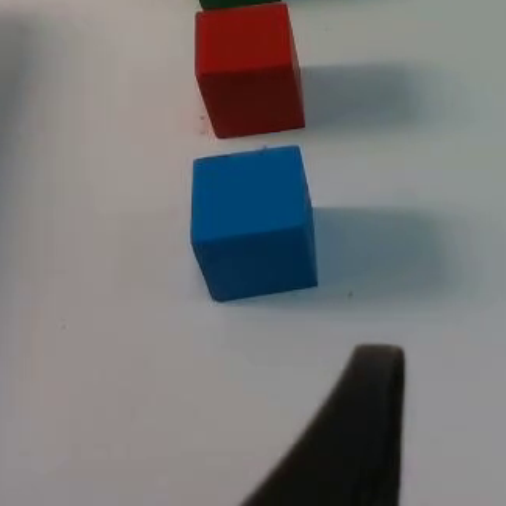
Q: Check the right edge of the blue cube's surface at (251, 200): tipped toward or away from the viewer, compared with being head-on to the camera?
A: toward
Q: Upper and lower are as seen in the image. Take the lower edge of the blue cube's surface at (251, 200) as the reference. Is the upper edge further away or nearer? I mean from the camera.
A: further away
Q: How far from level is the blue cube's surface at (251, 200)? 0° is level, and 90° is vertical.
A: 1 deg
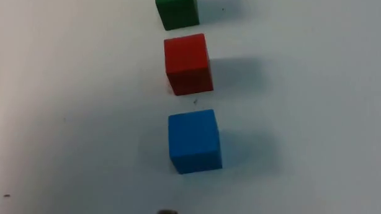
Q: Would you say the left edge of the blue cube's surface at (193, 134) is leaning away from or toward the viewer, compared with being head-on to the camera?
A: away
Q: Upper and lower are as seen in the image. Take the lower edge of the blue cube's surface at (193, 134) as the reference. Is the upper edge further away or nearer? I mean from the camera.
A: further away
